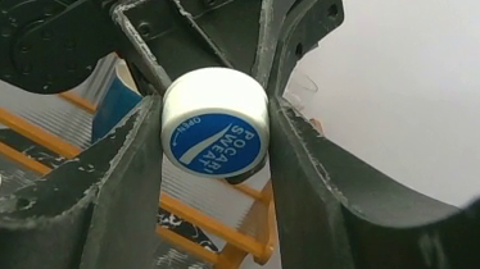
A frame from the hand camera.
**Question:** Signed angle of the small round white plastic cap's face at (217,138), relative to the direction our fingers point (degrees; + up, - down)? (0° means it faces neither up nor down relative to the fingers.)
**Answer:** 19

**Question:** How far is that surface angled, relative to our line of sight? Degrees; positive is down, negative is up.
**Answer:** 42

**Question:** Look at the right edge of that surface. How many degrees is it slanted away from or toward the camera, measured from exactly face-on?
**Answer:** 5 deg toward the camera.

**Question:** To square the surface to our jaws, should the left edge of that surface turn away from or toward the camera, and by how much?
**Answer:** Turn it 4 deg toward the camera.

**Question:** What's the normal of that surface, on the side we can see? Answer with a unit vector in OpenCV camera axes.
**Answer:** x=-0.03, y=0.67, z=-0.75

